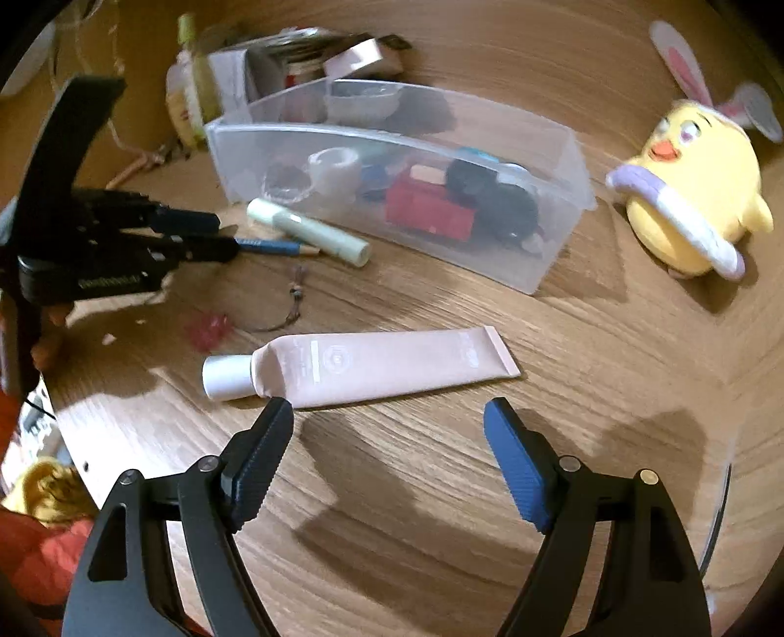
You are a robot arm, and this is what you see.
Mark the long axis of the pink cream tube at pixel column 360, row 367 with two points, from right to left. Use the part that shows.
column 517, row 349 and column 202, row 377
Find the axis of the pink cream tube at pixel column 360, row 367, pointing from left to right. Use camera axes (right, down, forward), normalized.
(0.98, -0.07, 0.17)
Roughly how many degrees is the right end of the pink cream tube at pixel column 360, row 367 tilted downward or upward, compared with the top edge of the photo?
5 deg up
